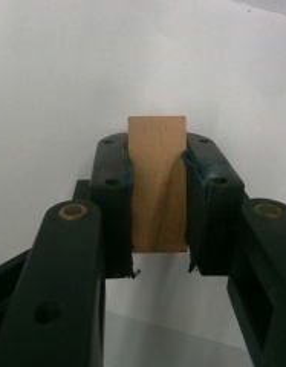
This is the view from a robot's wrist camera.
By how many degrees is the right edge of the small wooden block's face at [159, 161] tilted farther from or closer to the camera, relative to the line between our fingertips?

Closer by 2 degrees.

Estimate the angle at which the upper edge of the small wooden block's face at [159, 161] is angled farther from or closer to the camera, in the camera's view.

Farther by 5 degrees.

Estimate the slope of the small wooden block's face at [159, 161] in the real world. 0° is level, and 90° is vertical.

3 degrees.

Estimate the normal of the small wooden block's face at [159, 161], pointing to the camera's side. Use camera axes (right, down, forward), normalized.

(-0.01, -0.02, -1.00)

